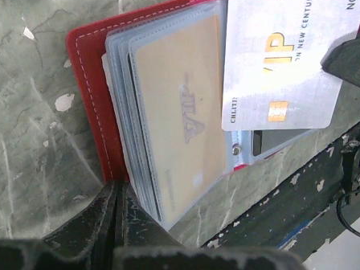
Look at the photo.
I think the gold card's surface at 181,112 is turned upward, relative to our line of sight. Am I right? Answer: Nope.
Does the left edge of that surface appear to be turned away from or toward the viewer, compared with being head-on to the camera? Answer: Toward.
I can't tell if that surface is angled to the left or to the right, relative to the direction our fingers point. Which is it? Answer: Right.
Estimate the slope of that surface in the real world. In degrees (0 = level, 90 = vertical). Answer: 8 degrees.
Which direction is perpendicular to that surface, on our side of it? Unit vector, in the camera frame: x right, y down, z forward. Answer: (0.69, 0.26, -0.67)
